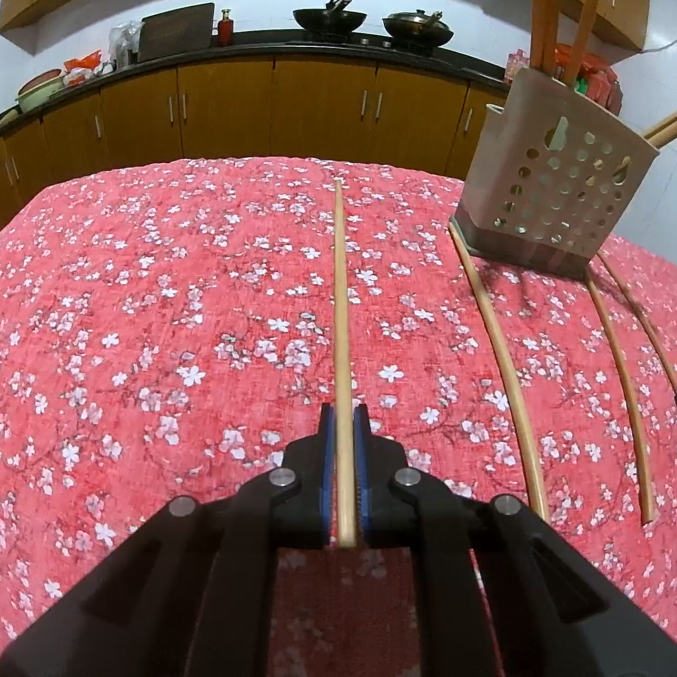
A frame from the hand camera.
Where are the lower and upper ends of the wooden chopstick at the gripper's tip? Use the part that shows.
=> (348, 548) and (337, 180)
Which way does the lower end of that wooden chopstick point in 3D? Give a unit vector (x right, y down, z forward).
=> [0.01, 0.72, -0.70]
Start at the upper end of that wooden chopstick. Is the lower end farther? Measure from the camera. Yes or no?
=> no
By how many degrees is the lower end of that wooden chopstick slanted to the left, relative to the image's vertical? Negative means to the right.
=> -2
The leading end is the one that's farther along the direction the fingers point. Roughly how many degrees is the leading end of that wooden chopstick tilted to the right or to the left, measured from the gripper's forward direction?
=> 1° to the left
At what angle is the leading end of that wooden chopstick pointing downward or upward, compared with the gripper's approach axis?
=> 30° upward
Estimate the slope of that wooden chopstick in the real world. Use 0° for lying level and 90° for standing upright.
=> 6°
